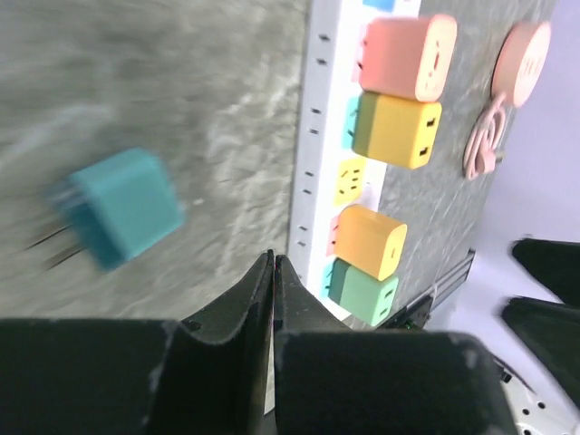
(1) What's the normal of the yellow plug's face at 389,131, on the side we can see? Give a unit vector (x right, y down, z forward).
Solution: (-0.67, 0.31, -0.67)
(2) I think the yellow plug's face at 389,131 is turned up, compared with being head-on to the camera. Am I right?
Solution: No.
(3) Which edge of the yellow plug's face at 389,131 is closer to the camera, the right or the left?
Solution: The right edge.
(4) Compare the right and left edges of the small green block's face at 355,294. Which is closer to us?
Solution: The right edge.
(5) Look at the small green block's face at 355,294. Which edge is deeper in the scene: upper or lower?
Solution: The lower edge.
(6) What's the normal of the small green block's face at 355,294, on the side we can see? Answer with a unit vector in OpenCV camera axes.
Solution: (-0.71, 0.24, -0.66)
